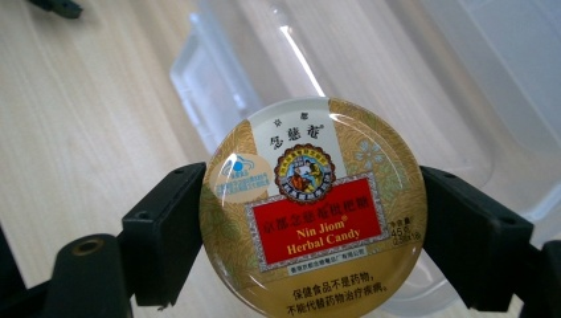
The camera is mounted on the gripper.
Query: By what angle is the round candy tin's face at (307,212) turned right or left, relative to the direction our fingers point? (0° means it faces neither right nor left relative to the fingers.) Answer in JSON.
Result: {"direction": "none", "degrees": 0}
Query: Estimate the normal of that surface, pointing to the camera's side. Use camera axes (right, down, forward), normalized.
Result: x=0.02, y=-0.04, z=-1.00
